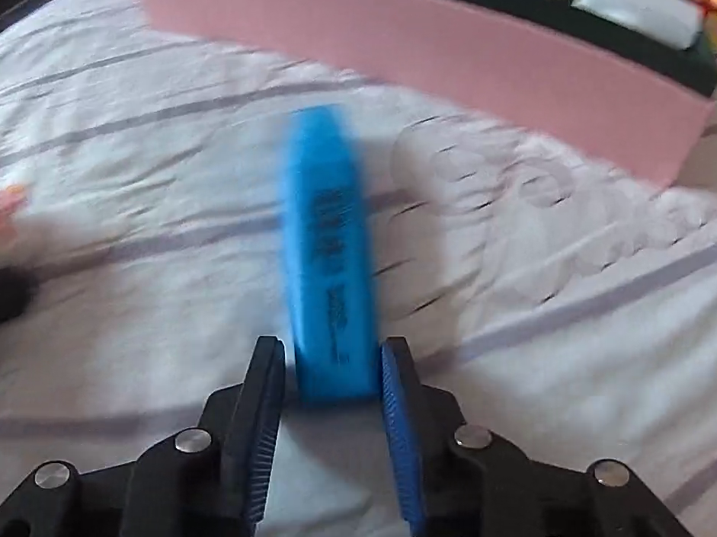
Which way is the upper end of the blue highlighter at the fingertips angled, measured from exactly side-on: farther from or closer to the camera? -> Farther
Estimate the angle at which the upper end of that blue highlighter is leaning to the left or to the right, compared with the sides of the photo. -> 5 degrees left
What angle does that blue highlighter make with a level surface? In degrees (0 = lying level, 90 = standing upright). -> 9 degrees
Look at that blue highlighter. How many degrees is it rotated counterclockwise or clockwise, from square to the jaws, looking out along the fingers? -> 6 degrees CCW
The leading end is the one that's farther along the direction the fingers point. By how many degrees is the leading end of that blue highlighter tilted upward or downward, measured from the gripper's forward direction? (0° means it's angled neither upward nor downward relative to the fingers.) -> 49 degrees up
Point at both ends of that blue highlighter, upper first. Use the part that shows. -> (x=316, y=106) and (x=341, y=406)
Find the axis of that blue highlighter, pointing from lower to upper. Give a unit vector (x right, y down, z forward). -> x=-0.10, y=-0.92, z=0.37
